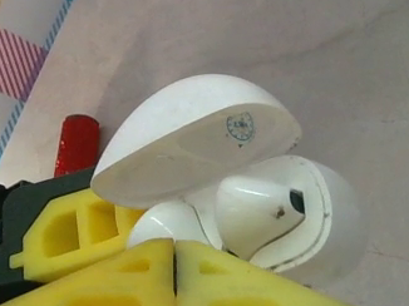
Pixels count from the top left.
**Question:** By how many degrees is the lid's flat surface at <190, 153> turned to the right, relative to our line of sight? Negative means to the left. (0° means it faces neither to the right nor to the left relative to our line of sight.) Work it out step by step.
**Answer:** Normal (right, down, forward): [0.03, 0.78, -0.62]
Result: 1

